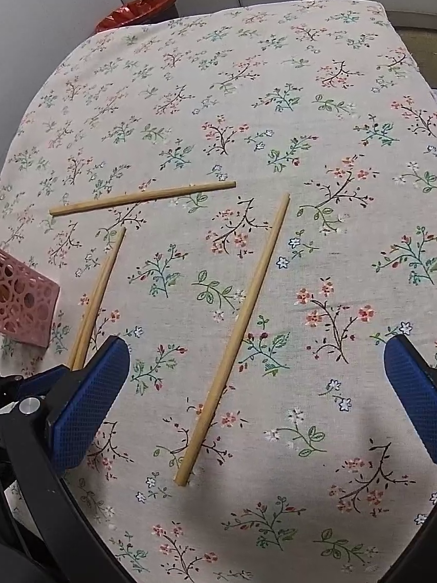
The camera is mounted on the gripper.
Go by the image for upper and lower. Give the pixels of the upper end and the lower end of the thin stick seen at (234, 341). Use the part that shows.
(288, 193) and (180, 485)

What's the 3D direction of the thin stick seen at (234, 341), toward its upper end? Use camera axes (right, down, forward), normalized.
(0.37, -0.91, 0.18)

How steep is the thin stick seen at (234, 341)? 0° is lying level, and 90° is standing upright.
1 deg.

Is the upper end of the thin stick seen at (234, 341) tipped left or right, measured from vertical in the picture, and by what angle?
20 deg right.

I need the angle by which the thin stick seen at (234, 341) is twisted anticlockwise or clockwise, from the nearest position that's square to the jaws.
23 deg clockwise.

